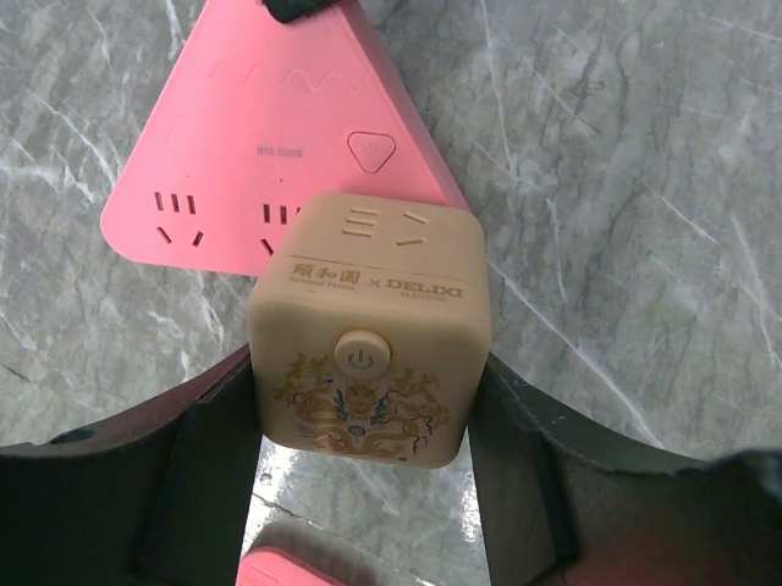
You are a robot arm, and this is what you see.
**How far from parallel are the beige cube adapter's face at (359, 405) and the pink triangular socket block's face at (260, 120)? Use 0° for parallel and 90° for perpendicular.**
6 degrees

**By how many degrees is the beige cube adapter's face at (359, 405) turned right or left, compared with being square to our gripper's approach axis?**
left by 4 degrees

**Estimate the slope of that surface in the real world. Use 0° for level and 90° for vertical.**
36 degrees

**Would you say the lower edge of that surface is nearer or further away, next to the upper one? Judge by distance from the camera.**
further away

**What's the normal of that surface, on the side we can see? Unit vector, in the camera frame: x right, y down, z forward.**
[-0.08, 0.54, -0.84]

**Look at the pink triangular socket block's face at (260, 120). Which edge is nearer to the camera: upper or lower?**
upper

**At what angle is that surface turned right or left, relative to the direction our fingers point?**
left by 7 degrees

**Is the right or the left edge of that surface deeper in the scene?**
left

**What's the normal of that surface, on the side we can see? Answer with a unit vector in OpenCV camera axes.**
[-0.13, 0.46, -0.88]

